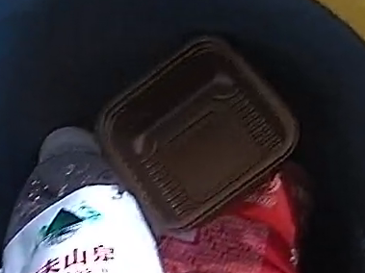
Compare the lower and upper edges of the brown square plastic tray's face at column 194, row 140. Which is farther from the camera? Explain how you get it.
Normal (right, down, forward): [-0.28, -0.35, -0.90]
Result: upper
